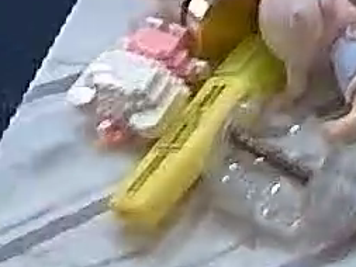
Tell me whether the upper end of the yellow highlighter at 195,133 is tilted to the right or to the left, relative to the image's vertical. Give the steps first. Ends: upper 263,41; lower 128,223
Result: Right.
